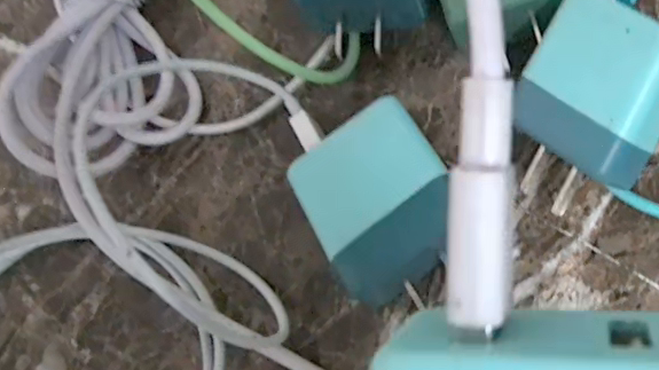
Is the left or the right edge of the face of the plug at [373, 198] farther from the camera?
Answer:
Left.
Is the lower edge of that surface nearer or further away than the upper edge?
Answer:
Nearer.
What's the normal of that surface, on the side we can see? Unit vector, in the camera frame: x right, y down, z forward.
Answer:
(-0.38, -0.28, -0.88)
